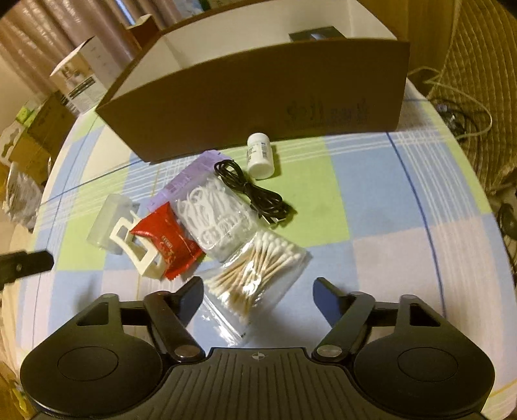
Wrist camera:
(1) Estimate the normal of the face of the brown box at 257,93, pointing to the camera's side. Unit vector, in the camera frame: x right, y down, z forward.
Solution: [-0.06, 0.90, -0.44]
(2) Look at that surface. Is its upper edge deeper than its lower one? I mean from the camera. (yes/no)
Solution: no
